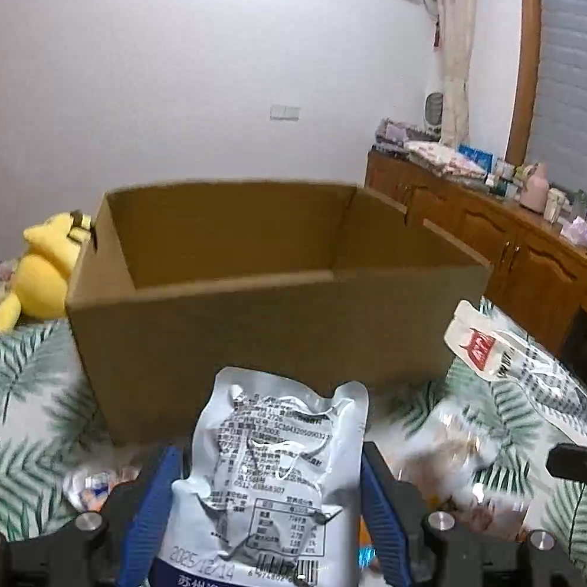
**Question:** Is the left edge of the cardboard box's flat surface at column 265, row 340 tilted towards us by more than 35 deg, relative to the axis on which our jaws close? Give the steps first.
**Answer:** Normal (right, down, forward): [0.36, 0.55, -0.75]
Line between the fingertips: [1.00, 0.01, 0.08]
Result: No

